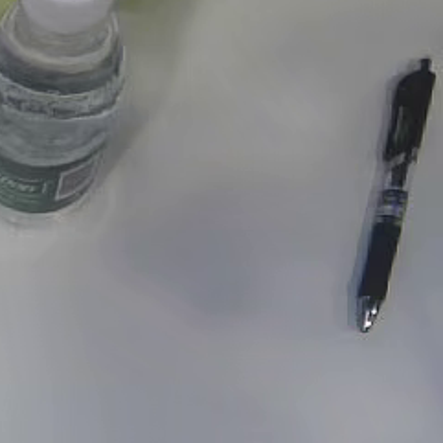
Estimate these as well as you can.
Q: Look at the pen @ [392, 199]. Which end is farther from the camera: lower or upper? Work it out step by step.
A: Ends: upper [420, 59]; lower [364, 332]
Axis, lower to upper (right, down, forward): (0.19, -0.89, 0.42)
Result: The upper end.
